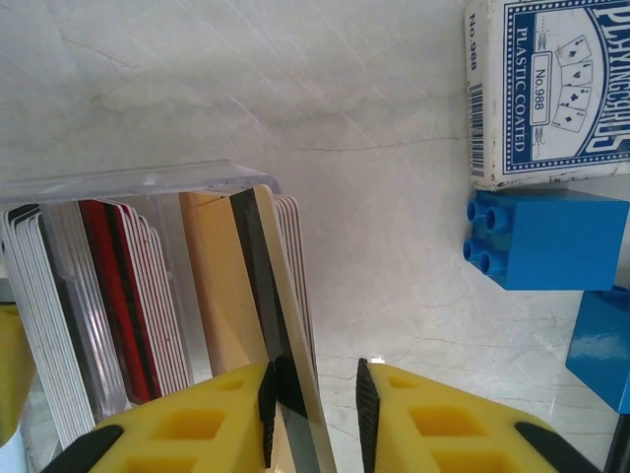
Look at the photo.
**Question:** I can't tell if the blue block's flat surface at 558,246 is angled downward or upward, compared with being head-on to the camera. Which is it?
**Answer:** Downward

